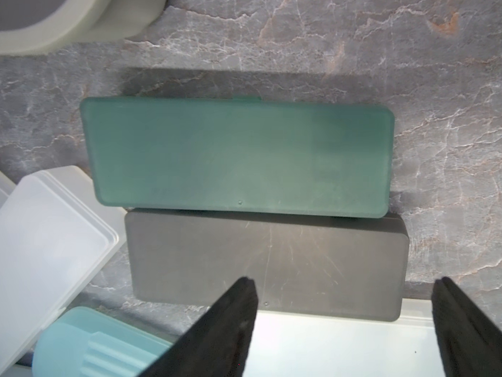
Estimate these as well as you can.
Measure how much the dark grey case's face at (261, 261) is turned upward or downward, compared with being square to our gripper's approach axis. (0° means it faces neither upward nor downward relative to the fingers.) 14° up
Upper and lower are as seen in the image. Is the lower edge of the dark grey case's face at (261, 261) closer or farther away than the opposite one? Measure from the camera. farther away
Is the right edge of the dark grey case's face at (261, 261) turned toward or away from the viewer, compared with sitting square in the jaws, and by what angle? 0°
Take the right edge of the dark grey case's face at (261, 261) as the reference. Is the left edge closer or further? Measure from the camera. further
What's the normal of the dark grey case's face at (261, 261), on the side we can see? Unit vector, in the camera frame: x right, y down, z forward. (-0.35, 0.33, -0.88)
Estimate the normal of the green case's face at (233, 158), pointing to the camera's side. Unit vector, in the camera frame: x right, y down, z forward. (-0.34, 0.33, -0.88)
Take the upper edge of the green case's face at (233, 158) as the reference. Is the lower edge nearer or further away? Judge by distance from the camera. further away
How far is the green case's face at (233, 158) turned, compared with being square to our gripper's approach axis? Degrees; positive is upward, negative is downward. 14
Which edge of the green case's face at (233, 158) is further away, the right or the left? left
